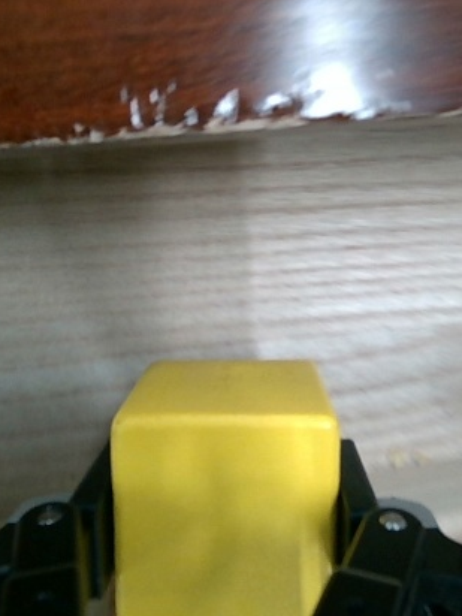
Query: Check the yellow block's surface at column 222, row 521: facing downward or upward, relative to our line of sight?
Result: Down
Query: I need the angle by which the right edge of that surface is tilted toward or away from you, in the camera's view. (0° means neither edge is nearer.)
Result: Toward by 4°
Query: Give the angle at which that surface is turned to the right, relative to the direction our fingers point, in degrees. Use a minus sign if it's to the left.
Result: 0
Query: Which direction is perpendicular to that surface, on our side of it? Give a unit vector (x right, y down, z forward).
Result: [-0.06, 0.10, -0.99]
